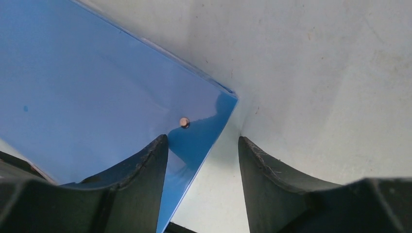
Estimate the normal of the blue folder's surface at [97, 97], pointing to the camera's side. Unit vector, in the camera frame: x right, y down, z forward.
x=-0.27, y=0.21, z=-0.94
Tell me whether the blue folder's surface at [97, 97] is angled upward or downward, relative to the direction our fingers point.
upward
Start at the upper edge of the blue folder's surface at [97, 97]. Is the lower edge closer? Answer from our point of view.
no
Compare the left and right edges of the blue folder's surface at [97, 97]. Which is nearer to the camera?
the right edge
